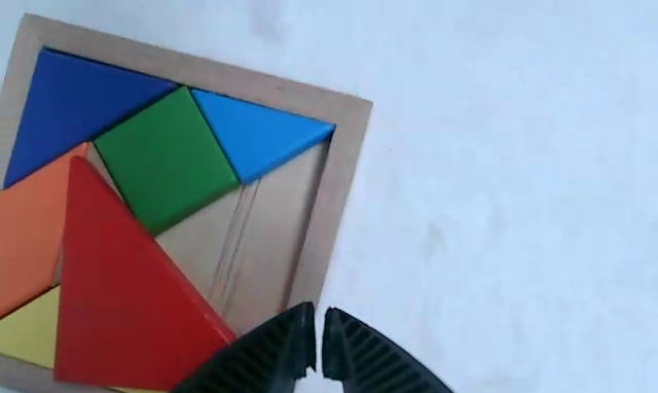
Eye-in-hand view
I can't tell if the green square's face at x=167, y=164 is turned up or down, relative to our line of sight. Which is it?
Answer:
Up.
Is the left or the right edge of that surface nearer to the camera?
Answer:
Right.
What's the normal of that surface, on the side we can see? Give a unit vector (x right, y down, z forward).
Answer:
(-0.14, -0.13, -0.98)
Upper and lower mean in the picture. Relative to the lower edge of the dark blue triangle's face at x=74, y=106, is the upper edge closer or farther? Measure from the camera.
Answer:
Farther.
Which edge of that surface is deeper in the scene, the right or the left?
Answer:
Left.
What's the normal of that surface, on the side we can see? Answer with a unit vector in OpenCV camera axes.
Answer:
(-0.12, -0.13, -0.98)
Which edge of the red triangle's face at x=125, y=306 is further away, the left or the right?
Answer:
Left.
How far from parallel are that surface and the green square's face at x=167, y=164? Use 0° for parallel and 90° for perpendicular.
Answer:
3 deg.
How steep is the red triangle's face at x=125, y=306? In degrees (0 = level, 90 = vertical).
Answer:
2 deg.
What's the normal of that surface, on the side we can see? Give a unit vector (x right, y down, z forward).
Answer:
(-0.11, -0.10, -0.99)
